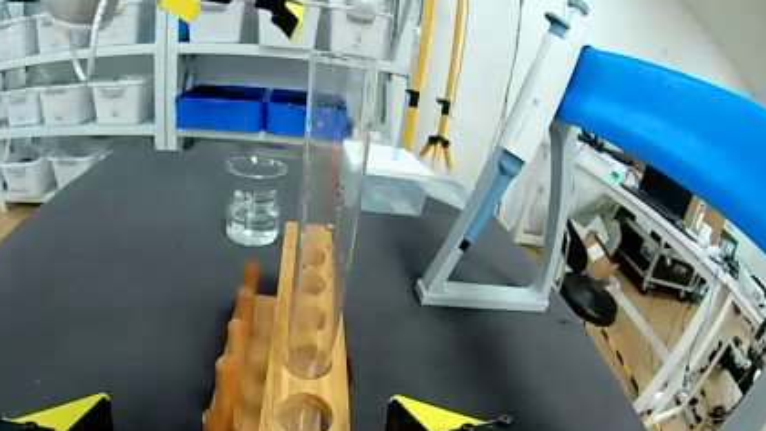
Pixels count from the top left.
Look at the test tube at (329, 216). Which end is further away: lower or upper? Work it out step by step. Ends: upper (344, 54); lower (306, 378)
Axis, lower to upper (right, down, forward): (0.17, -0.93, -0.33)
Result: lower
